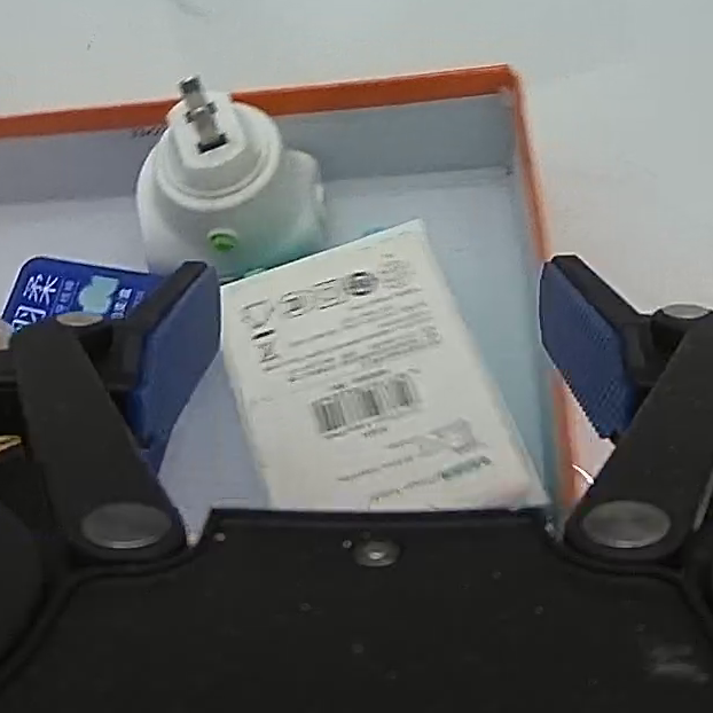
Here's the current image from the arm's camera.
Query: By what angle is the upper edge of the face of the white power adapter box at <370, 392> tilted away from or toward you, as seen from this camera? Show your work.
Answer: Normal (right, down, forward): (-0.13, -0.43, -0.89)
Result: away by 23 deg
